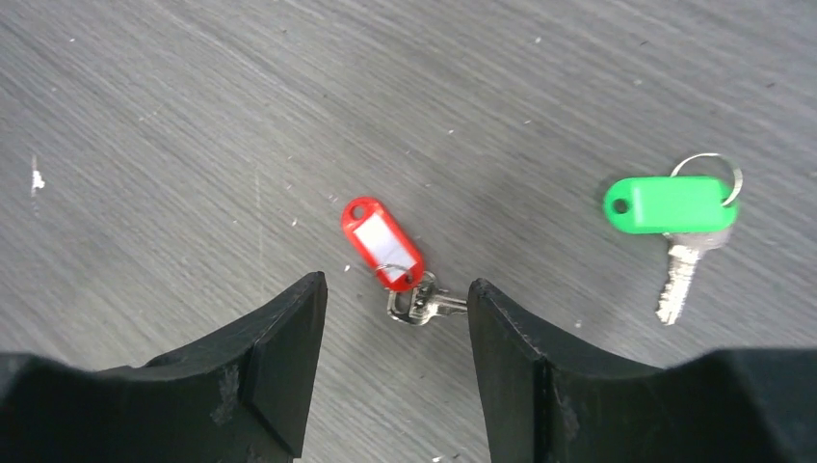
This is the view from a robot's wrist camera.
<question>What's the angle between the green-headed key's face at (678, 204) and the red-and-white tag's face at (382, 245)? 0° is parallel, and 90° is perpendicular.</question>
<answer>11°</answer>
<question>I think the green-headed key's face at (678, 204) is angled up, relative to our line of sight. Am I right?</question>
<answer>yes</answer>
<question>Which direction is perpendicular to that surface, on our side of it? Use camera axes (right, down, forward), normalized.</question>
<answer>x=-0.09, y=-0.15, z=-0.99</answer>
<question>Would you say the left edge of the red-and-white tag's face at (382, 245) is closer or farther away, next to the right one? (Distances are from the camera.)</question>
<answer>farther away</answer>
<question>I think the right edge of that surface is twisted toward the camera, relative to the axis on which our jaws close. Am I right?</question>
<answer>yes</answer>
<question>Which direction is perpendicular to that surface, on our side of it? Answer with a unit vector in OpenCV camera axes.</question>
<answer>x=-0.25, y=-0.03, z=-0.97</answer>
